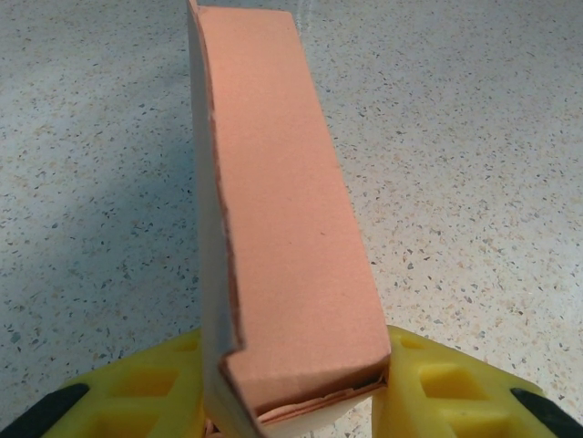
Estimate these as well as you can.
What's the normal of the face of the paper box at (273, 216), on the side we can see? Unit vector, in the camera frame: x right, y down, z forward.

x=0.20, y=-0.56, z=-0.81

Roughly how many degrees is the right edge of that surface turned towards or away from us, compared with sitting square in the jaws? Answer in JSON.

{"direction": "away", "degrees": 12}

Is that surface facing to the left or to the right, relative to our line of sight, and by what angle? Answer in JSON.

{"direction": "right", "degrees": 11}

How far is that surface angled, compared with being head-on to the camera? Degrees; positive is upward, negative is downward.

35

